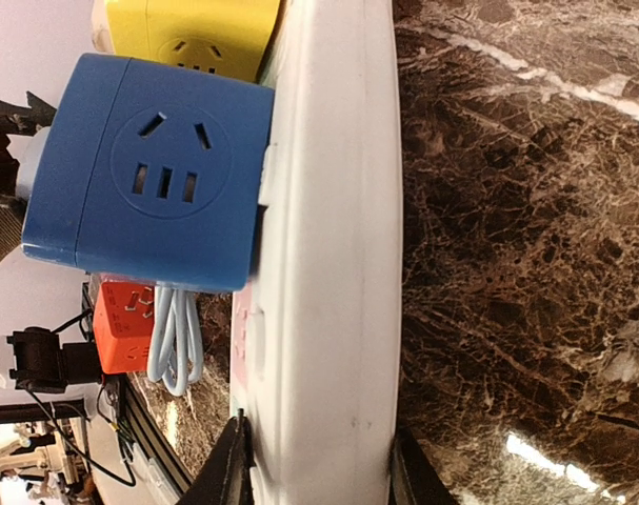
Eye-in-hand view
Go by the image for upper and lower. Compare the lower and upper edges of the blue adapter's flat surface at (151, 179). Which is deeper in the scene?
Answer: the upper edge
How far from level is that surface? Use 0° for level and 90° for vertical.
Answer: 65°
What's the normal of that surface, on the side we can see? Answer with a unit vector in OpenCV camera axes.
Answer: [0.37, -0.12, -0.92]
